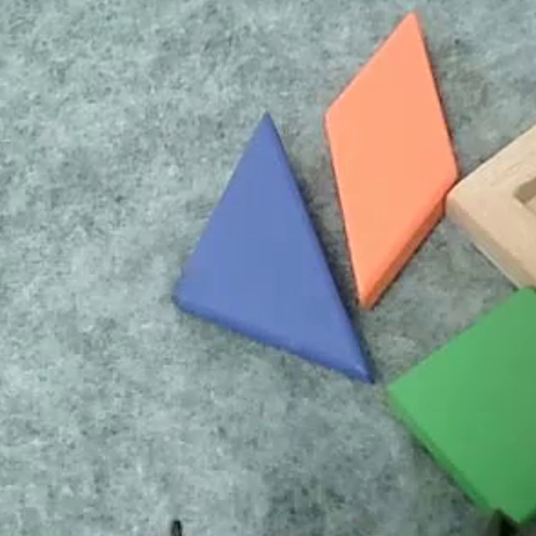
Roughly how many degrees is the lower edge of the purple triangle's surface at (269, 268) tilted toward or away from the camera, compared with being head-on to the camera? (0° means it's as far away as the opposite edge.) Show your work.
Normal (right, down, forward): [-0.24, -0.45, -0.86]
Result: toward by 28°
